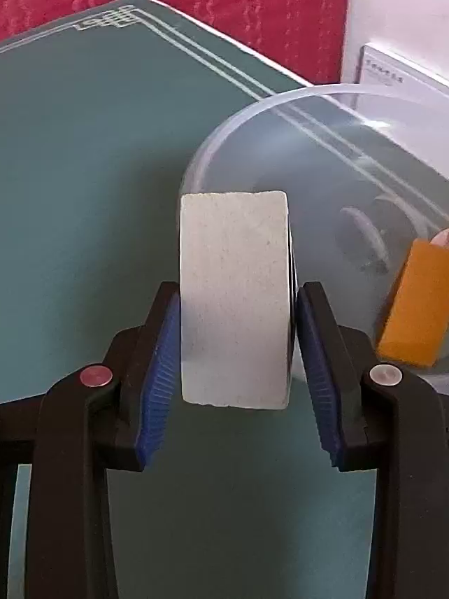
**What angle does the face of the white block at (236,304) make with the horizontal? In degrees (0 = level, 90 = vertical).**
38 deg.

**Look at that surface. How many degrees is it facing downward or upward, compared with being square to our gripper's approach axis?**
Up by 25 deg.

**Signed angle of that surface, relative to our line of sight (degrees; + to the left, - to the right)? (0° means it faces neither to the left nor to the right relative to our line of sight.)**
11

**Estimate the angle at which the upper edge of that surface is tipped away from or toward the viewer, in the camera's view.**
Toward by 7 deg.

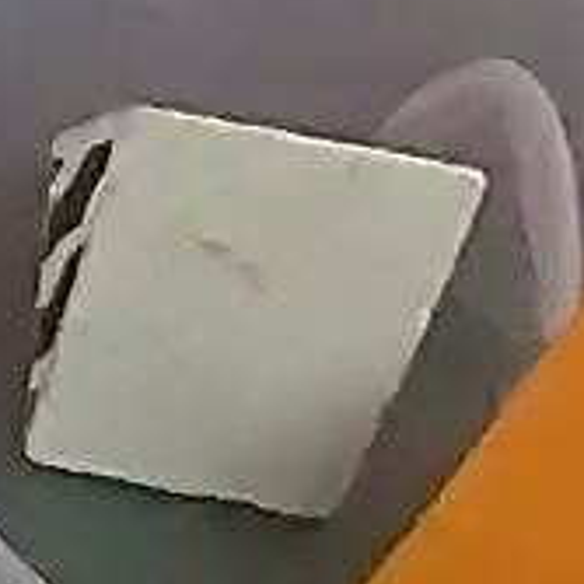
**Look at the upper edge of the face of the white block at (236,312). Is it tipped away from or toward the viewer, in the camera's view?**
Toward.

